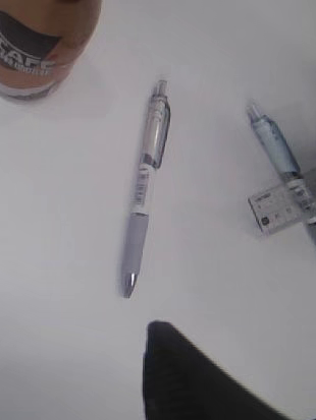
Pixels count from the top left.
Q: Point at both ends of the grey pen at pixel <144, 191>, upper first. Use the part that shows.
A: <165, 80> and <125, 297>
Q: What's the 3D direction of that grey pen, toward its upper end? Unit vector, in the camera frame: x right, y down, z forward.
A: x=0.16, y=-0.96, z=0.22
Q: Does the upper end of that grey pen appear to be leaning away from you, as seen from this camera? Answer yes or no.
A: Yes
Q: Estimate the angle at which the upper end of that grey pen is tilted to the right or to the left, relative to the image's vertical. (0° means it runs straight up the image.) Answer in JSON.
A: {"direction": "right", "degrees": 10}
